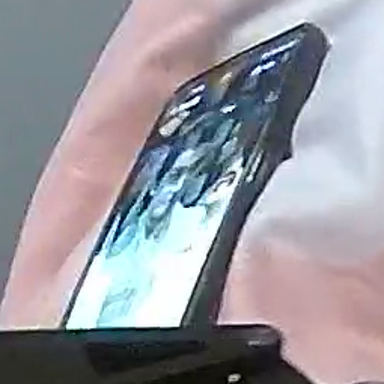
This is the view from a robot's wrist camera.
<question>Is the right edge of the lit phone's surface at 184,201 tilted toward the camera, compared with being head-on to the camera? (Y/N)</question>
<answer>Y</answer>
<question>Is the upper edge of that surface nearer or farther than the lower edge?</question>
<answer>Farther</answer>
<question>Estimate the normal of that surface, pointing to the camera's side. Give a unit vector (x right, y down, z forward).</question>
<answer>x=-0.70, y=-0.60, z=-0.39</answer>
